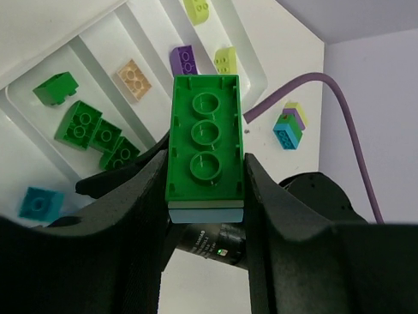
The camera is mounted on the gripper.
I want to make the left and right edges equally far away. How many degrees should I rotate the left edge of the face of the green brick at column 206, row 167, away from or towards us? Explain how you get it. Normal (right, down, forward): [0.01, -0.55, -0.84]
Result: 0 deg.
